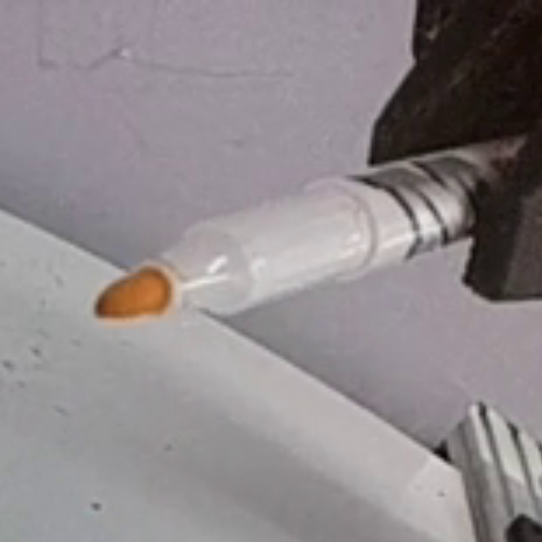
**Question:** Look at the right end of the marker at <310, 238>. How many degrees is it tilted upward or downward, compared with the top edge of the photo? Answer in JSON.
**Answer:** {"direction": "up", "degrees": 18}

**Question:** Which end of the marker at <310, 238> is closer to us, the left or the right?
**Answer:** the left end

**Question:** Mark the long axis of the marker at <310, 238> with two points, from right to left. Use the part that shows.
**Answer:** <527, 173> and <97, 312>

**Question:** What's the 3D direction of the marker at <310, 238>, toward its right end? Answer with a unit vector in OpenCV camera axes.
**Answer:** [0.60, -0.23, 0.76]

